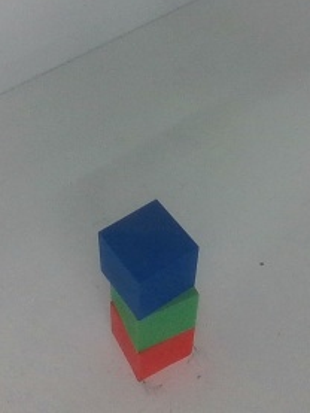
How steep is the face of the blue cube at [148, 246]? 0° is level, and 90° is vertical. 4°
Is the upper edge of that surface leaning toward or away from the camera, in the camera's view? Away from the camera
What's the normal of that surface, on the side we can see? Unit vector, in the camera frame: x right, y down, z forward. (-0.05, -0.51, -0.86)
